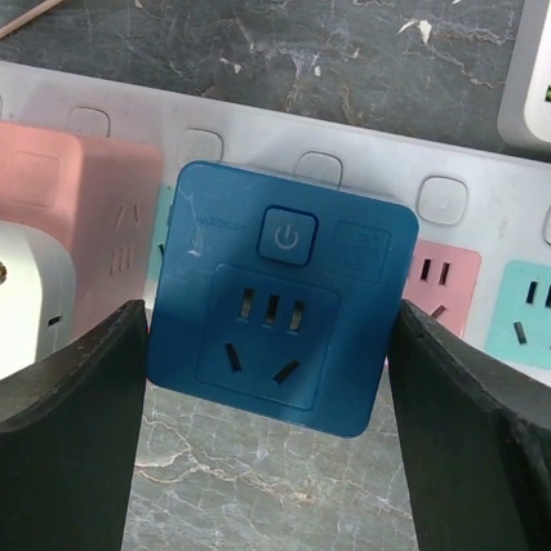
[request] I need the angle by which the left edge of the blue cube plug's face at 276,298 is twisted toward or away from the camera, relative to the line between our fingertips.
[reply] Away by 7°.
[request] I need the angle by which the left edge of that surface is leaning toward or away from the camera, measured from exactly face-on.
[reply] Away by 7°.
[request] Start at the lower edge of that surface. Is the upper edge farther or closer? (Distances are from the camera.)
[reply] Closer.
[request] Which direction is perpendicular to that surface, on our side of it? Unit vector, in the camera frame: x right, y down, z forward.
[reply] [-0.12, 0.18, -0.98]
